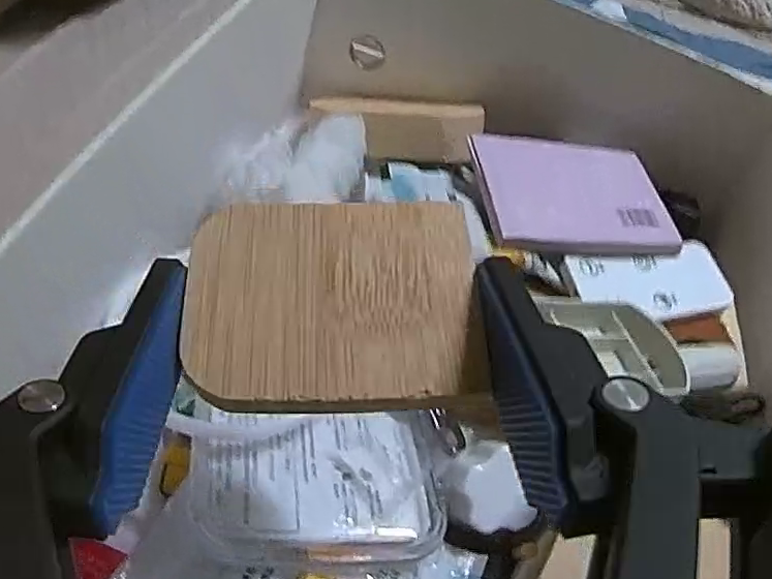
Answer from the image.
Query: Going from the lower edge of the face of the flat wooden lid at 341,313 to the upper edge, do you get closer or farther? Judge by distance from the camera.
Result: Farther.
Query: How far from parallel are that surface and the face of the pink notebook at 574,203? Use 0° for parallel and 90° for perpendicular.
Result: 13°.
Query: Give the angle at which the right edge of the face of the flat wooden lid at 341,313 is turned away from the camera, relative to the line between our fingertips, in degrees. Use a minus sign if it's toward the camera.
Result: -1
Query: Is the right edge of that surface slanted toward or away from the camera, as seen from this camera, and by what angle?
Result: 1° away.
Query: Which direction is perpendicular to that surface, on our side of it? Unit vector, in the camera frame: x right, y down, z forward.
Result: x=0.07, y=-0.45, z=-0.89
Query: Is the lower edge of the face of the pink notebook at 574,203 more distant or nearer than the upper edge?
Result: Nearer.
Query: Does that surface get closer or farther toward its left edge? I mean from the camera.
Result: Closer.
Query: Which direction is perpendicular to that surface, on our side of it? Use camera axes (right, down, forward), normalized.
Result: x=0.23, y=-0.57, z=-0.79
